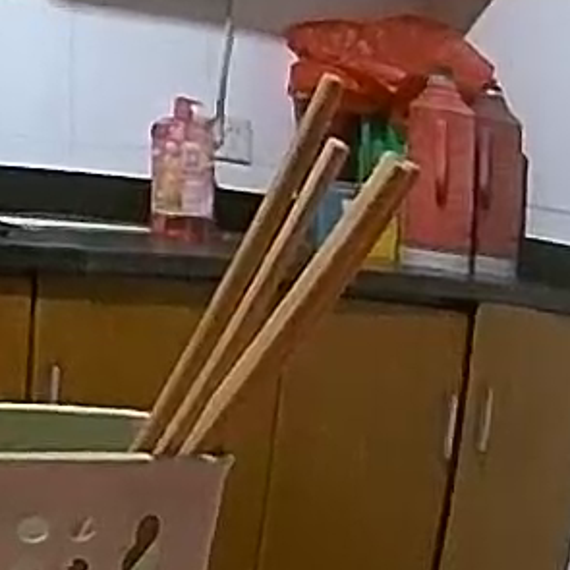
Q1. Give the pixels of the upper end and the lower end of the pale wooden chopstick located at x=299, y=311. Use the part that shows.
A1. x=412, y=165 and x=179, y=455

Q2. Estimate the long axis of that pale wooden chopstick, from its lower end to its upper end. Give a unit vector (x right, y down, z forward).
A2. x=0.64, y=-0.76, z=-0.05

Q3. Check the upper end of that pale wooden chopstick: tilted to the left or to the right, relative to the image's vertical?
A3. Right

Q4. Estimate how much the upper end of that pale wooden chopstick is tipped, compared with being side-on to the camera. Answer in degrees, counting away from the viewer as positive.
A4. -3

